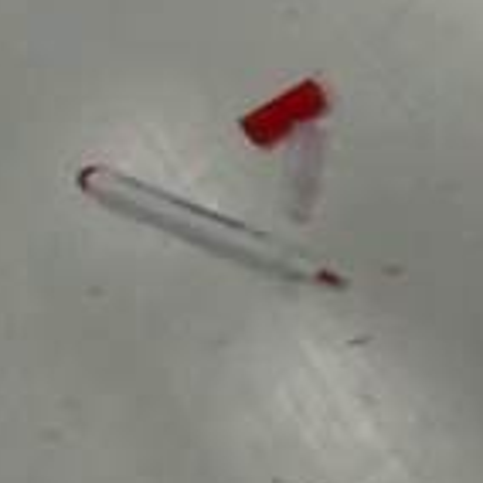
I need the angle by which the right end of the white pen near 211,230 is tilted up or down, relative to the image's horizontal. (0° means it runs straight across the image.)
23 deg down.
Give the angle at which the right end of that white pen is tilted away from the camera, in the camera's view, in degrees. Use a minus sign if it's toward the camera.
-28
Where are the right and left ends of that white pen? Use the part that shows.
344,286 and 78,174
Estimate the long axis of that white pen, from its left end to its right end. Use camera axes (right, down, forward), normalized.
(0.82, 0.35, -0.45)
